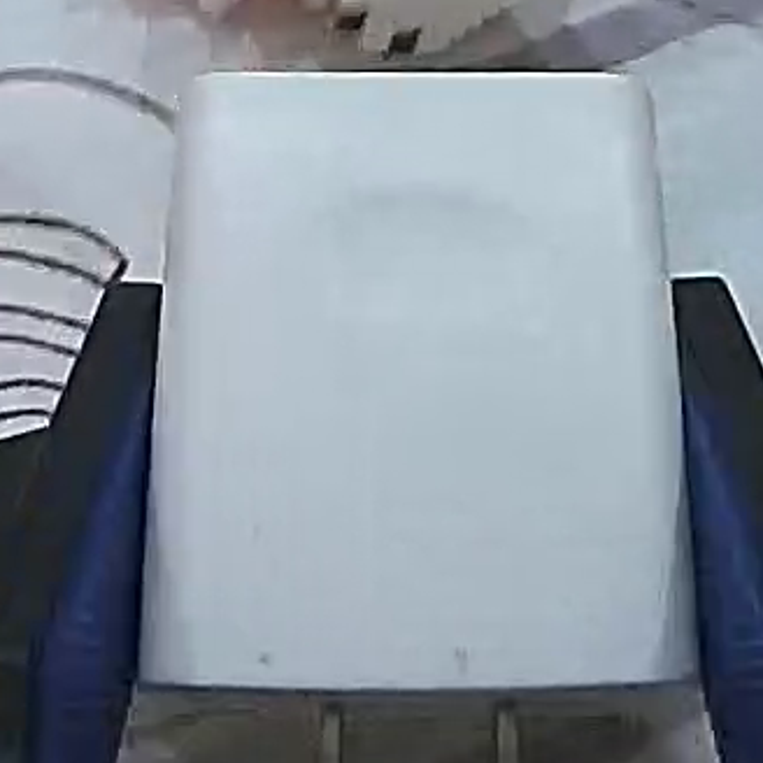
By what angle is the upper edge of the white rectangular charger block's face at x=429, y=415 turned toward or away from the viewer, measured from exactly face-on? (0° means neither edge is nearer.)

away from the viewer by 16°

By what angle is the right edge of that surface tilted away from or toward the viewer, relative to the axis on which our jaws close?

away from the viewer by 1°

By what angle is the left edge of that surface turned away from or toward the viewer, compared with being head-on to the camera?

toward the viewer by 3°

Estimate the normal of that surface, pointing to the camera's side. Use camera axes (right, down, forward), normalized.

[0.01, -0.30, -0.95]

